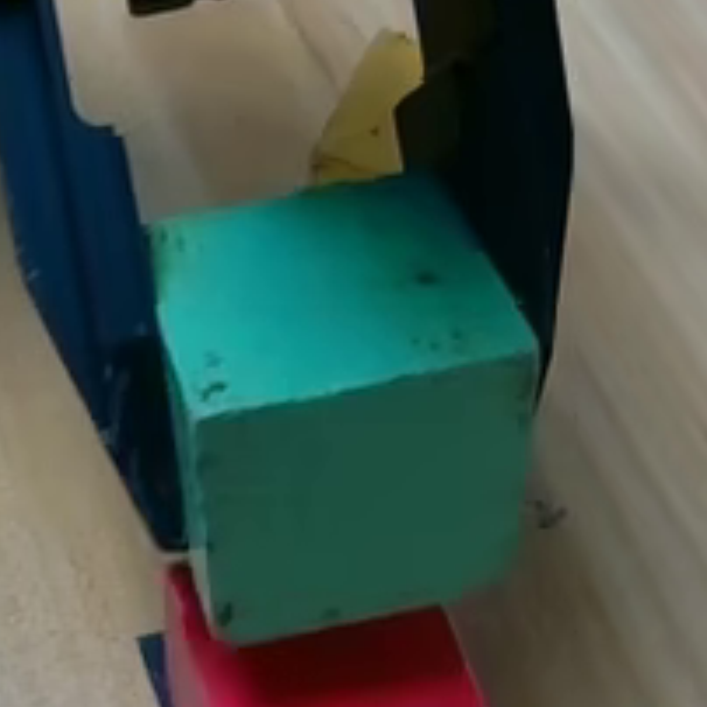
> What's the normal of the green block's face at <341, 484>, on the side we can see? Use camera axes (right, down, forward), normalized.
x=0.28, y=0.52, z=-0.81
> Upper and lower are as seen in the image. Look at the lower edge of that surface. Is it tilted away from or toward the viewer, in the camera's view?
Away.
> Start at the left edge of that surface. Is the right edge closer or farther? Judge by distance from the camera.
Farther.
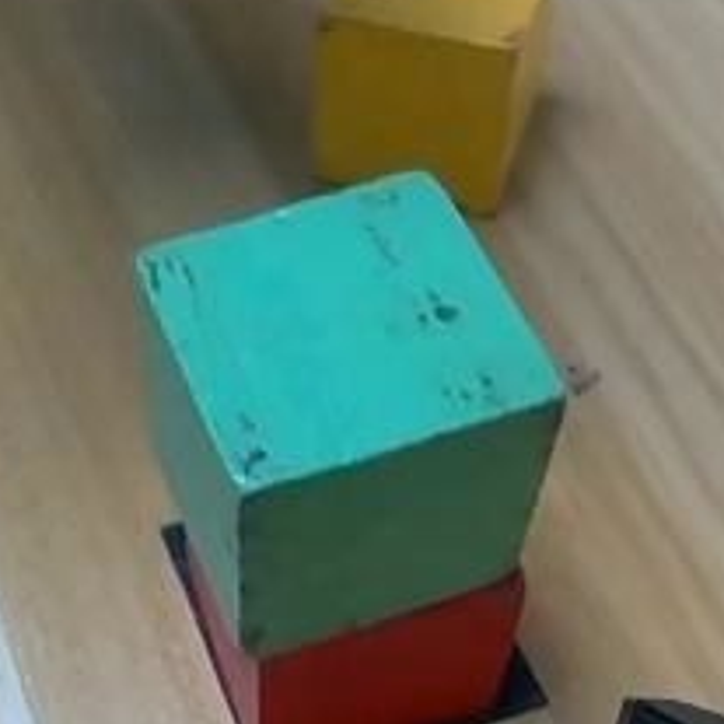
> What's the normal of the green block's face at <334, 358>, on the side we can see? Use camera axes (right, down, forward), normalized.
x=0.04, y=-0.64, z=-0.76
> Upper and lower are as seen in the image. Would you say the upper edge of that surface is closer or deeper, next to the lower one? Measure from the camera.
Deeper.
